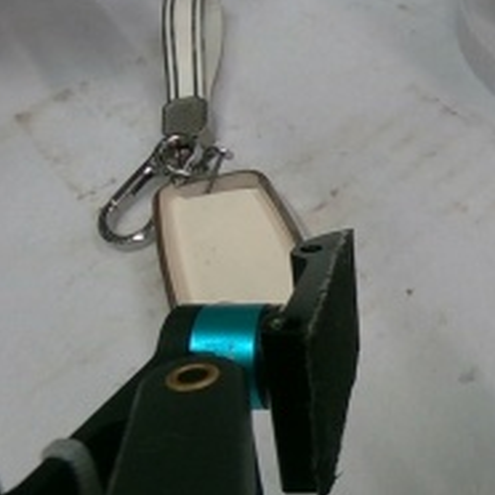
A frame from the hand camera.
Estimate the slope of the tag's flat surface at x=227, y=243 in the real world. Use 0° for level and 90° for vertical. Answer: 2 degrees
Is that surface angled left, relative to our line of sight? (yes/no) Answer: yes
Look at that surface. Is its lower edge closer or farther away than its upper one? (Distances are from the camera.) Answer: closer
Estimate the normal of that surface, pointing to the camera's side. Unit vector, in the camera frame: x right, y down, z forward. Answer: [-0.28, -0.64, -0.72]
